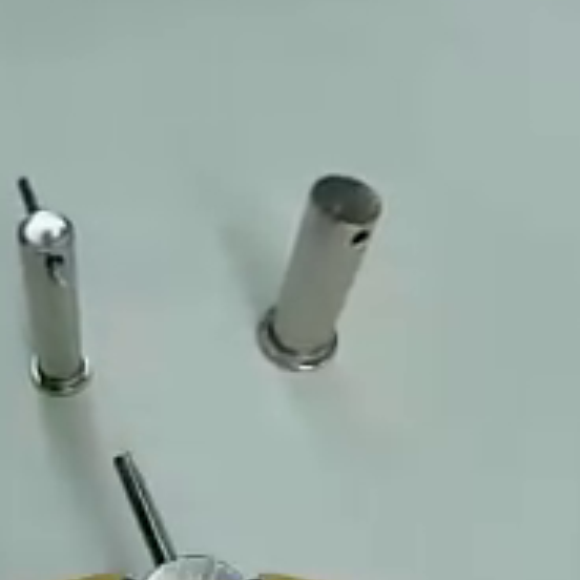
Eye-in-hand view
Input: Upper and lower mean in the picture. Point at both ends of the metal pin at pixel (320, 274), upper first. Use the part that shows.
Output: (353, 179) and (284, 367)
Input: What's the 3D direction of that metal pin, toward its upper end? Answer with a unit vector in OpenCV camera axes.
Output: [0.21, -0.65, -0.73]
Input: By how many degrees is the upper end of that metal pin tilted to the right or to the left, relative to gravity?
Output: 0 deg
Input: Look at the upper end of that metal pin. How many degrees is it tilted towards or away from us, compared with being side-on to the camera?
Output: 46 deg towards
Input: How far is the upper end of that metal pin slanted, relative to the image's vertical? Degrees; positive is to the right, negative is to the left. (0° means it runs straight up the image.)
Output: 20
